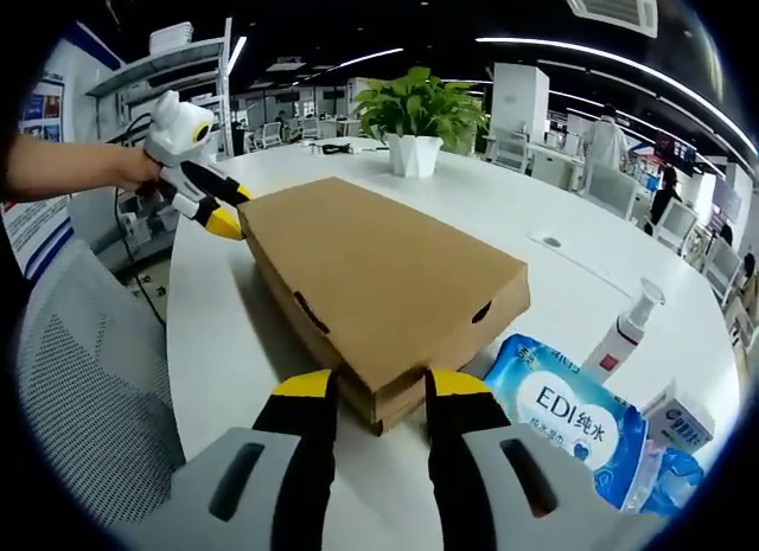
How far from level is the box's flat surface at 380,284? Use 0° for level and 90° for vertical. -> 3°
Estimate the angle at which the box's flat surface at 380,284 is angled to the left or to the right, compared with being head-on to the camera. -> 1° left
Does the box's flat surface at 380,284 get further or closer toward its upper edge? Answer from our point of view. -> further
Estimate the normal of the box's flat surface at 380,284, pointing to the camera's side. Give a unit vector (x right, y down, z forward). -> [-0.02, -0.76, -0.64]
